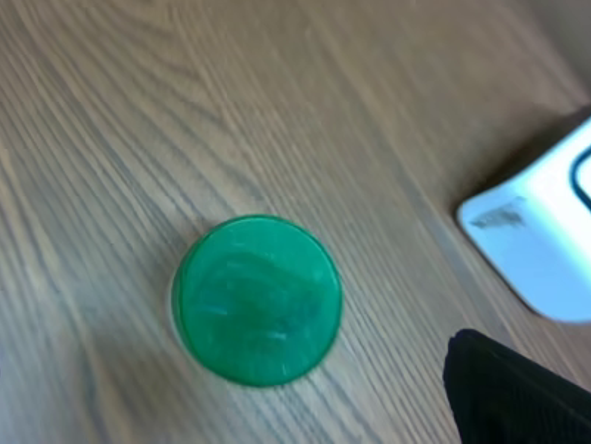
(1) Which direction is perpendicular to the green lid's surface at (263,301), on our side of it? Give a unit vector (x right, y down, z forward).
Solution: (0.26, -0.12, -0.96)
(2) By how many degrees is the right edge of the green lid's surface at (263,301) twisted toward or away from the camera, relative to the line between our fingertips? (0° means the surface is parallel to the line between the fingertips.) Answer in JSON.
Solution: {"direction": "away", "degrees": 7}
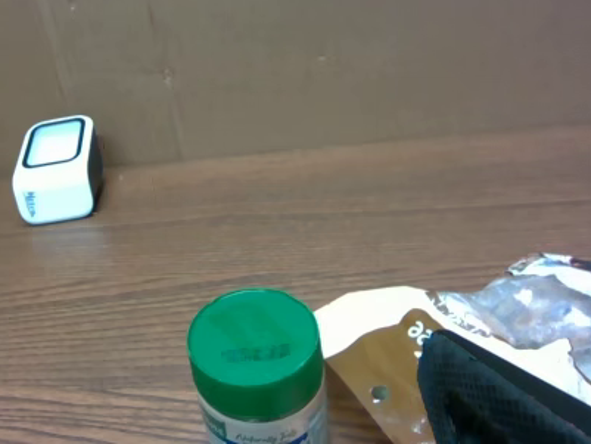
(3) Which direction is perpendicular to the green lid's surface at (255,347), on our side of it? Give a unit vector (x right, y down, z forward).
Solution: (-0.04, -0.80, -0.60)
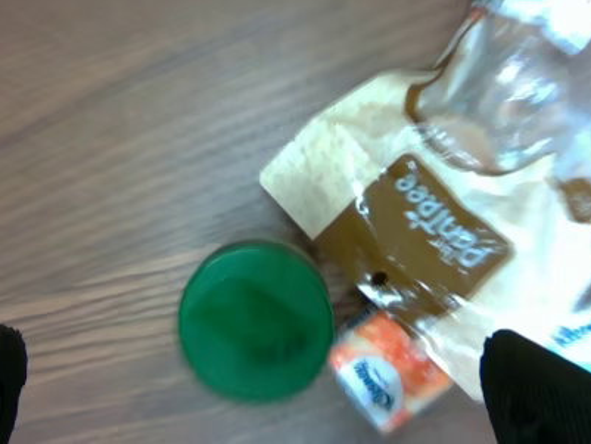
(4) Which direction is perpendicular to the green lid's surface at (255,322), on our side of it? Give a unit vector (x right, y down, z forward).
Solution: (0.06, 0.08, -0.99)
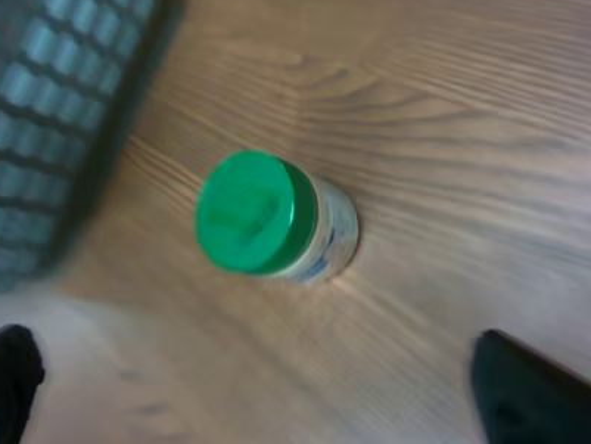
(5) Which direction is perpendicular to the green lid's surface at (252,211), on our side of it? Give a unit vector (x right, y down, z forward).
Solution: (-0.49, -0.14, -0.86)
